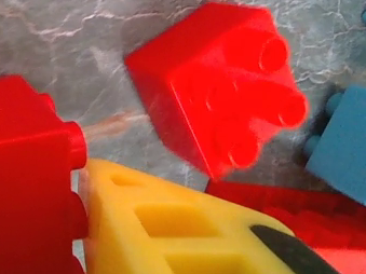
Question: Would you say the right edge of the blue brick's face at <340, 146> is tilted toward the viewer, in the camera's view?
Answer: yes

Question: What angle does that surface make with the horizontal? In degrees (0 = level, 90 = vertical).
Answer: 89°

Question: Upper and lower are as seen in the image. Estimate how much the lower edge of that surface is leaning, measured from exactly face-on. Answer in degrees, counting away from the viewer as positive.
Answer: -15

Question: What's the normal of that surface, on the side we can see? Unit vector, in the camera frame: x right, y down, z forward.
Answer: x=-0.66, y=-0.25, z=-0.71

